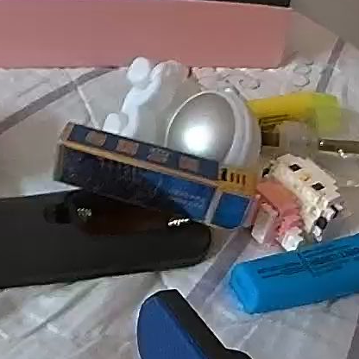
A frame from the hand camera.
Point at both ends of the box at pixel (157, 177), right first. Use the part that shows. (255, 208) and (57, 147)
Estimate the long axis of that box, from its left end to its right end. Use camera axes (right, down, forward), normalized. [0.96, 0.29, 0.05]
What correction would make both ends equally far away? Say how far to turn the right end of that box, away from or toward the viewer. turn it toward the viewer by 1°
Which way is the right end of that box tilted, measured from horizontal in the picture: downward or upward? down
